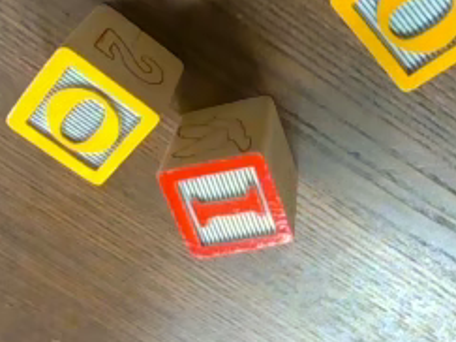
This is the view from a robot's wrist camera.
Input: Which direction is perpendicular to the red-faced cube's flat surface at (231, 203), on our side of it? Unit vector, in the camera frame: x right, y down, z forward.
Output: [-0.12, 0.58, -0.81]
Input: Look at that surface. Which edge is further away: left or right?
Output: Left
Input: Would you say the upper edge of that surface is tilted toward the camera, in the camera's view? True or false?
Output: True
